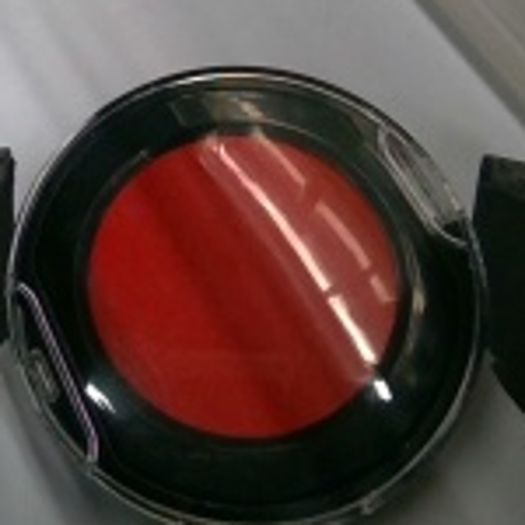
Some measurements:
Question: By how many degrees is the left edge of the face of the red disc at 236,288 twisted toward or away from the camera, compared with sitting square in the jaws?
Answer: 2° away

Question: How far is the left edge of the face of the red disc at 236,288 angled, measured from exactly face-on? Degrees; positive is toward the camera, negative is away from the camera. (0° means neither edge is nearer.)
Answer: 3

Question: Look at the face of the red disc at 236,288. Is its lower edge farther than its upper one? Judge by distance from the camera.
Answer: no

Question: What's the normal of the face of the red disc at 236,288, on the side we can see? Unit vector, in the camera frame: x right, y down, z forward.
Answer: (0.09, -0.22, -0.97)

